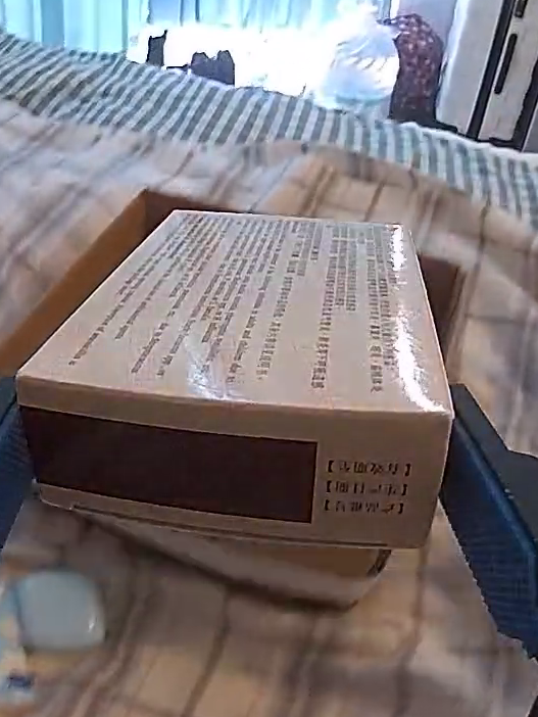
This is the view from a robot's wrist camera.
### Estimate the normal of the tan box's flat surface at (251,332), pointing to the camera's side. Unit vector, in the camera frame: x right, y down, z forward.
(0.01, -0.84, -0.53)

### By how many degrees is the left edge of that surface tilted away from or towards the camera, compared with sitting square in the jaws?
Away by 1°.

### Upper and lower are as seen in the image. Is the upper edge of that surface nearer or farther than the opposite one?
Farther.

